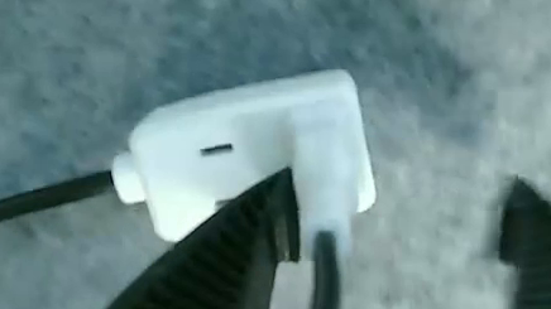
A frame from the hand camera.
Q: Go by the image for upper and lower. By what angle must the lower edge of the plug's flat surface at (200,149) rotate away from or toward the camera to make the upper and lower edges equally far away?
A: turn it 21° toward the camera
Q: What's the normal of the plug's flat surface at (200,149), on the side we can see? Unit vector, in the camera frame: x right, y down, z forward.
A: [-0.06, 0.36, -0.93]
